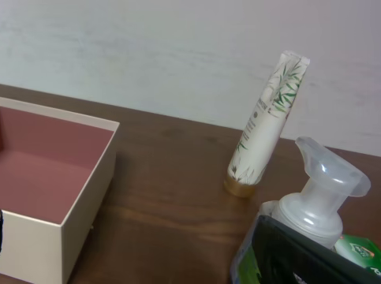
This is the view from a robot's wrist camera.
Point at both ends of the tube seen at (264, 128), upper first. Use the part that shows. (297, 52) and (234, 195)
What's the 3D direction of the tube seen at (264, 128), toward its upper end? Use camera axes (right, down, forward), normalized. (0.27, -0.88, -0.38)
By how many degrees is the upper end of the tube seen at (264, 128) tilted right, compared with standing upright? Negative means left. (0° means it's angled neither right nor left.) 0
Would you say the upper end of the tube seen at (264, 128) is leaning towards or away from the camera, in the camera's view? Towards the camera.
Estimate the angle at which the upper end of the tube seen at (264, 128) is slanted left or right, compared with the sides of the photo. 24 deg right.
